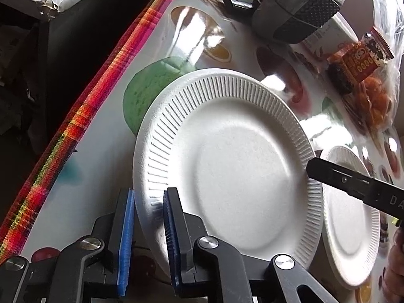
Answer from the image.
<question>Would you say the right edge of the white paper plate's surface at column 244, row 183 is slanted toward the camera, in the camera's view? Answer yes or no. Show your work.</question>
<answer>Normal (right, down, forward): x=0.51, y=-0.32, z=-0.80
Result: No</answer>
